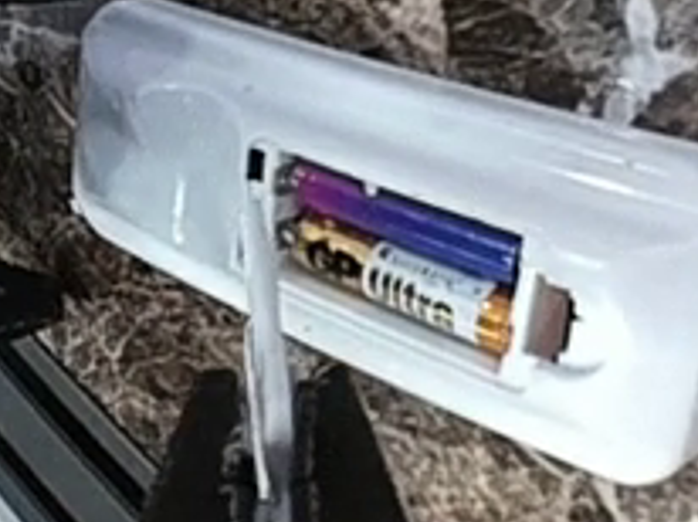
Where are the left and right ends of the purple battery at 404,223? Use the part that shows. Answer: 288,179 and 520,264
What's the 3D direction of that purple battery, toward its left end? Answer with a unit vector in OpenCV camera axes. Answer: (-0.74, -0.32, 0.60)
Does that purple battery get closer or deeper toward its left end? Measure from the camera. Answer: deeper
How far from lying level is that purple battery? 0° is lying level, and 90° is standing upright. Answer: 2°
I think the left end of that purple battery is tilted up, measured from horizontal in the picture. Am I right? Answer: yep
